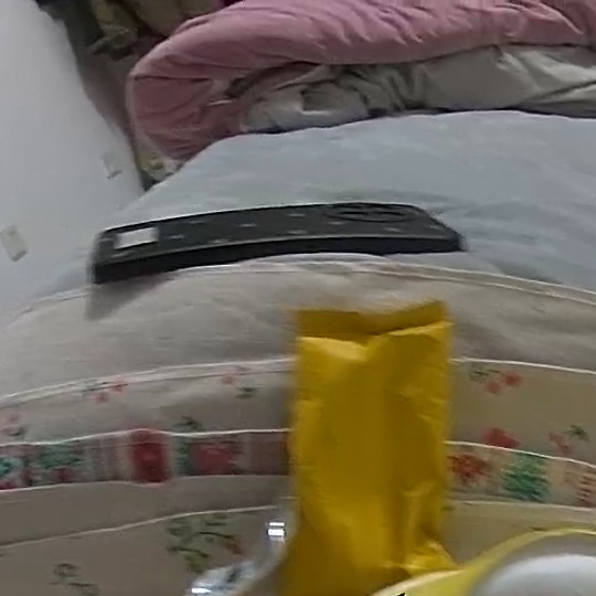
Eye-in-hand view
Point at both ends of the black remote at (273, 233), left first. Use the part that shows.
(86, 261) and (463, 230)
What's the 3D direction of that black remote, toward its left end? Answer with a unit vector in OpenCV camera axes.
(-0.98, 0.09, -0.16)
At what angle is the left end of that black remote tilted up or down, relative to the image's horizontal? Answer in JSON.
{"direction": "down", "degrees": 5}
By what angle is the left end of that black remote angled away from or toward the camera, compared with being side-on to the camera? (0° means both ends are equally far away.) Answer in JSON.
{"direction": "toward", "degrees": 8}
